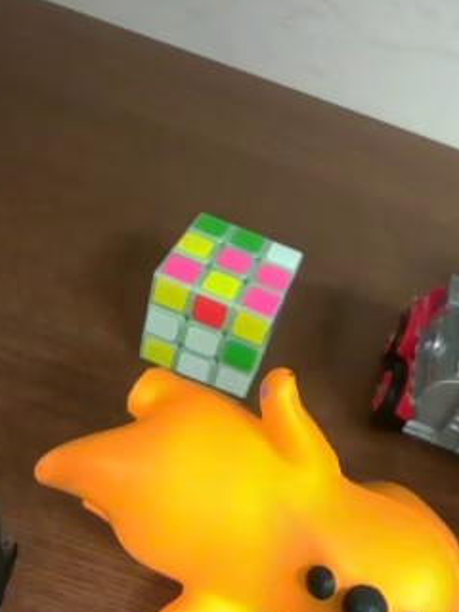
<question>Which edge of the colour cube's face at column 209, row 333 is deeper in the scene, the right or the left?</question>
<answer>The left edge</answer>
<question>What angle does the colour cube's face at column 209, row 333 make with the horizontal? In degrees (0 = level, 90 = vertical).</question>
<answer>89 deg</answer>
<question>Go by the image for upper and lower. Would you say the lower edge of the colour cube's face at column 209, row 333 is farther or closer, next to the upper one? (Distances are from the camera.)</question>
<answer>Farther</answer>
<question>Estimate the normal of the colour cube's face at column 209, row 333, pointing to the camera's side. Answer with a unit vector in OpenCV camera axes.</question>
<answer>(-0.33, 0.59, -0.74)</answer>
